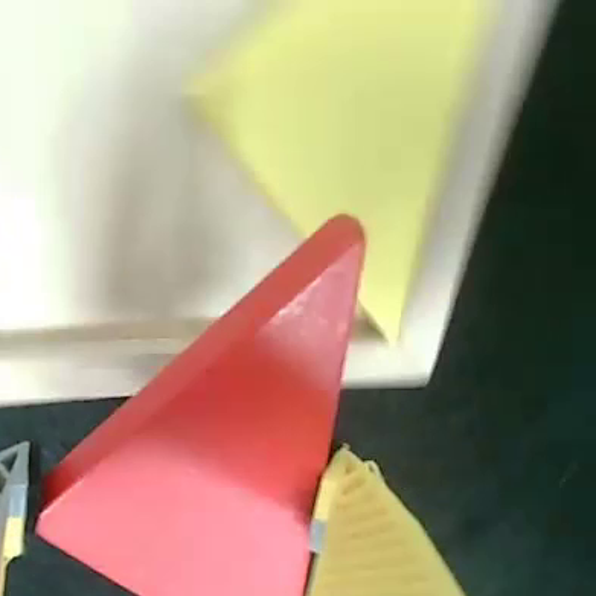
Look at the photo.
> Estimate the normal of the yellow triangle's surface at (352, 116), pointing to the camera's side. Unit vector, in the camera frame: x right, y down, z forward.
x=0.33, y=0.37, z=-0.87
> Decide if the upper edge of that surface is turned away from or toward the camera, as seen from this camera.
Toward the camera.
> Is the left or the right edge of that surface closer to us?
The left edge.
